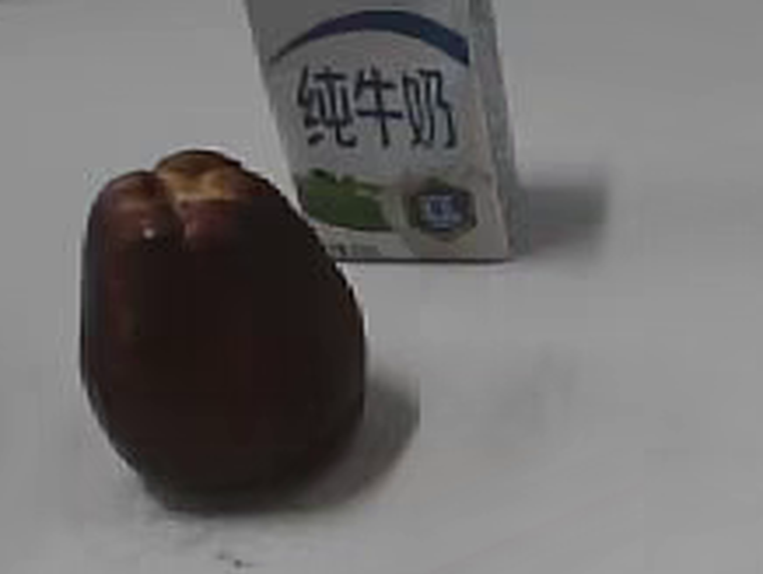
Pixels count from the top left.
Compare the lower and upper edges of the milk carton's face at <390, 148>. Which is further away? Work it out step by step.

Normal (right, down, forward): [-0.32, 0.59, -0.74]
Result: Lower

